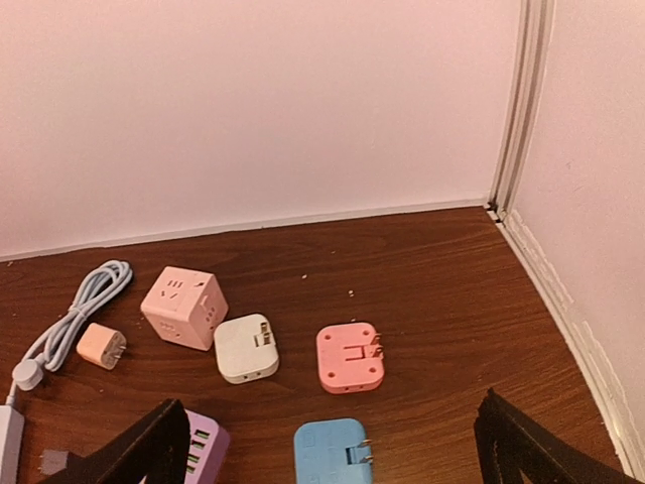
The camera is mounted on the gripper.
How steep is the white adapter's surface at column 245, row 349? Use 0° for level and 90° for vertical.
1°
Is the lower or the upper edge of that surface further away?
the upper edge
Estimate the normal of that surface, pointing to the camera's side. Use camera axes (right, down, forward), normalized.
(-0.06, -0.74, -0.67)
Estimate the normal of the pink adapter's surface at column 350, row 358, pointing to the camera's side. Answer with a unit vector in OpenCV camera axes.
(-0.08, -0.73, -0.68)
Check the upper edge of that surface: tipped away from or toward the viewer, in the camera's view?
away from the viewer
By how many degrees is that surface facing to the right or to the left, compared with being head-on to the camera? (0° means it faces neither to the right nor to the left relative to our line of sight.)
to the left by 1°
